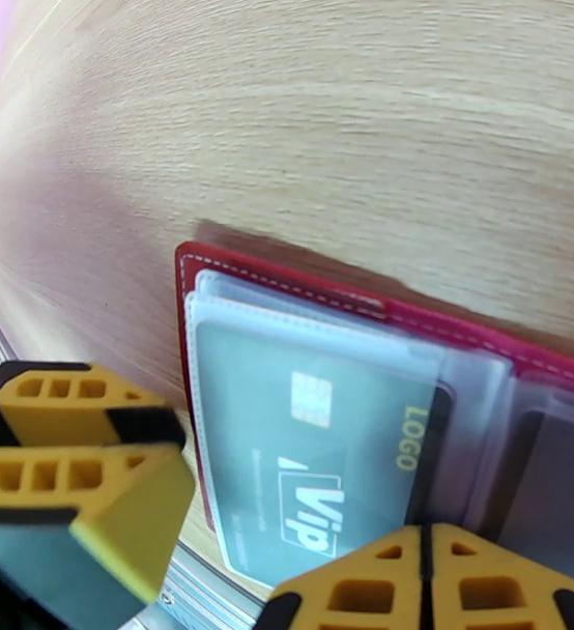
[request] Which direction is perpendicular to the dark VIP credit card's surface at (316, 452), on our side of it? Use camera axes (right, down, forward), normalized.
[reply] (-0.50, 0.30, -0.81)
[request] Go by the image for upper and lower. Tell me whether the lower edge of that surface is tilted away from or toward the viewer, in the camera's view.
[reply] Away
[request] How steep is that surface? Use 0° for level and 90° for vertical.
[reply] 9°
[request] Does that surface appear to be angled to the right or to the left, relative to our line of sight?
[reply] Left
